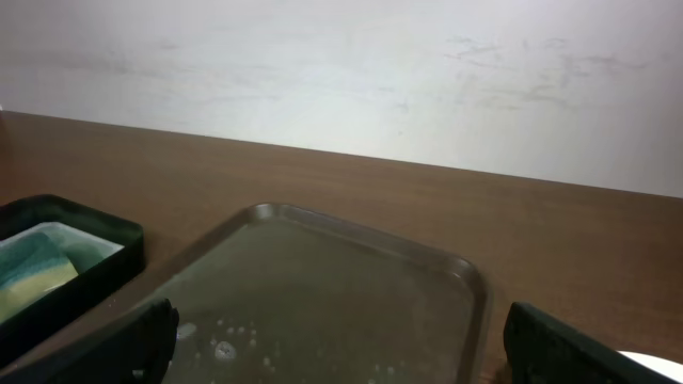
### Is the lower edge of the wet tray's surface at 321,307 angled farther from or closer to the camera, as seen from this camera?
Closer.

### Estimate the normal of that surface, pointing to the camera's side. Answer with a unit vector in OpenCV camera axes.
x=0.03, y=-0.88, z=-0.48

